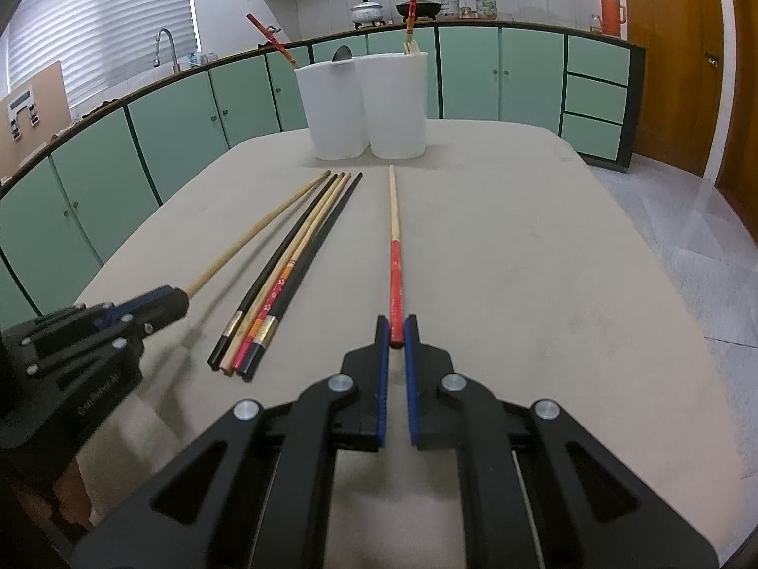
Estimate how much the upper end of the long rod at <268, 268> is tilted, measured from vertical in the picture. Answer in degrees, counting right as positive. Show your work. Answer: Ends: upper <336, 174>; lower <209, 367>
Result: 33
